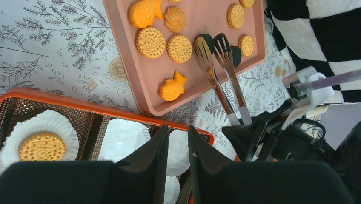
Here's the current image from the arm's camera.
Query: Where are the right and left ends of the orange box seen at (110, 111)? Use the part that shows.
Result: (188, 128) and (3, 88)
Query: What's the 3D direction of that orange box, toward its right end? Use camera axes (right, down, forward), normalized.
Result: [0.78, 0.24, 0.57]
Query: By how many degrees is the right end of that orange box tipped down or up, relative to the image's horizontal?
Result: Down by 12 deg
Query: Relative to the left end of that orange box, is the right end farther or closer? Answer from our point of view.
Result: Farther
